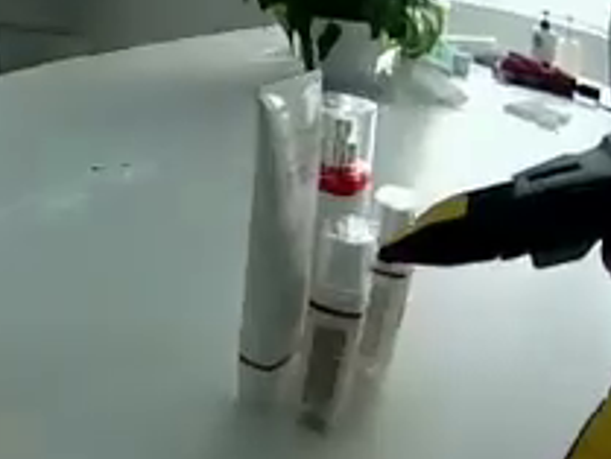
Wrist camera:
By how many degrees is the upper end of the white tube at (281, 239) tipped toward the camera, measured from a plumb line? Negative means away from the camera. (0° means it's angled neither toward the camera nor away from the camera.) -2
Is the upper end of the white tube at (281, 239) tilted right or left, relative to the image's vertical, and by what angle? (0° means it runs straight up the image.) 5 deg right.
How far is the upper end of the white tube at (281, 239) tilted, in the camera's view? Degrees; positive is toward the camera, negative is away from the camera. 26
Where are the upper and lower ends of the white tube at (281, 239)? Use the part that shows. (292, 72) and (260, 405)
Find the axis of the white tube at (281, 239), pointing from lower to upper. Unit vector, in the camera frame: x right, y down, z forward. [0.10, -0.91, -0.40]
